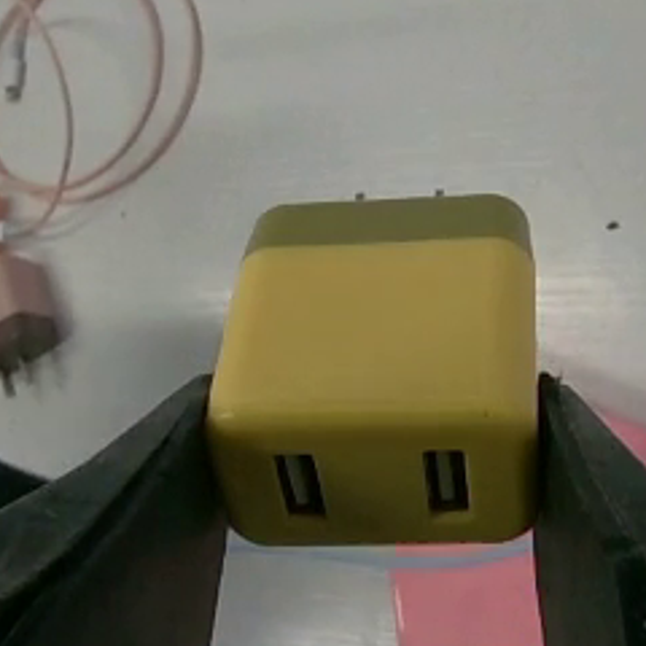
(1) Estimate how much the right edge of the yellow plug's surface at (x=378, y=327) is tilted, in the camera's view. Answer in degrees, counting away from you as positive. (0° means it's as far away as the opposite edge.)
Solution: -7
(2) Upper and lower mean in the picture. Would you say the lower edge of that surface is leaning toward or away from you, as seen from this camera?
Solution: toward
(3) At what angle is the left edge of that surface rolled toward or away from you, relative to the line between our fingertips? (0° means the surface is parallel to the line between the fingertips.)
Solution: 3 deg away
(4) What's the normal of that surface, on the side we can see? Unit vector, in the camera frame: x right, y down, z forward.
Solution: [-0.12, -0.69, -0.71]
